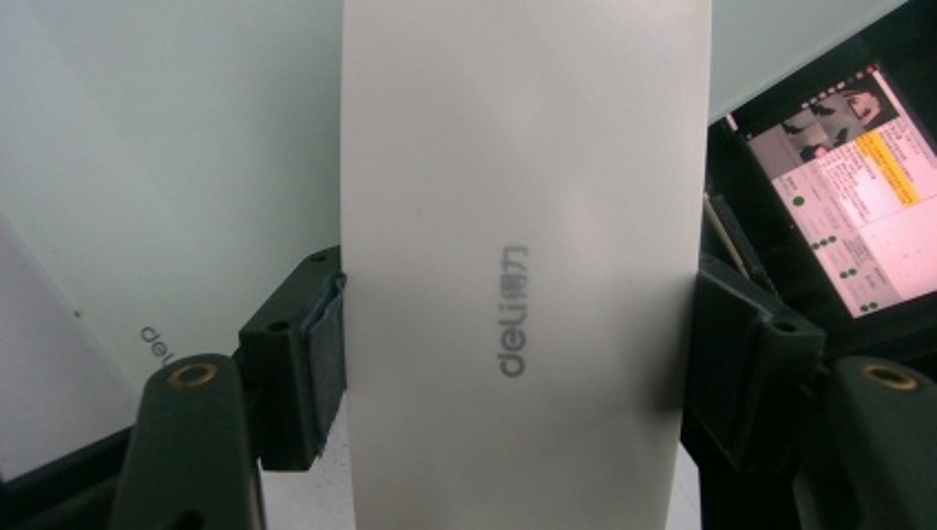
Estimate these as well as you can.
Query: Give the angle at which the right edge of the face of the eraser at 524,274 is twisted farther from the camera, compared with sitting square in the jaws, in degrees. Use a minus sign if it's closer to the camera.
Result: -2
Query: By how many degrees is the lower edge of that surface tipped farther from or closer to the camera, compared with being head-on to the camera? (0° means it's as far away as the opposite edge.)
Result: 5 deg farther from the camera.
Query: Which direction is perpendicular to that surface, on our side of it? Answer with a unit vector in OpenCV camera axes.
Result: [-0.02, 0.07, -1.00]
